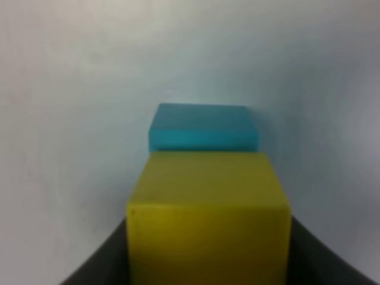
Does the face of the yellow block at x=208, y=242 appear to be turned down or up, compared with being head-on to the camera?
Down

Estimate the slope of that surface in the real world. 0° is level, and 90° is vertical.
6 degrees

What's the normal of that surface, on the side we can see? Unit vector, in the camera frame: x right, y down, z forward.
(-0.02, 0.21, -0.98)

